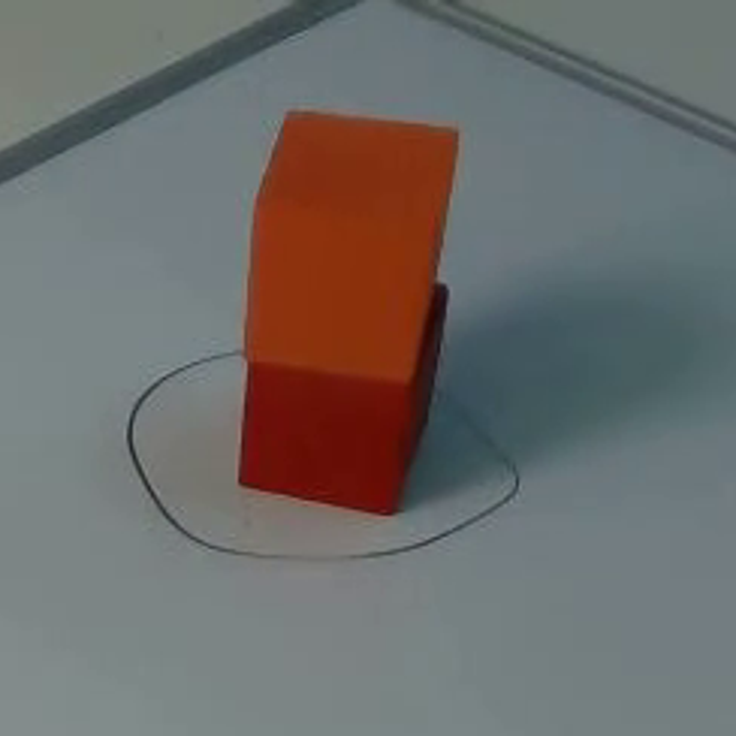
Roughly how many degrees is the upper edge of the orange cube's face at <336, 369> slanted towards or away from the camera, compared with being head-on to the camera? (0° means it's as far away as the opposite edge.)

Towards by 38°

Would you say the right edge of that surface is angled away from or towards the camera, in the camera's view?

Towards

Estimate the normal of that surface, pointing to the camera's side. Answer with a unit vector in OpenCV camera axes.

[-0.19, 0.60, -0.78]

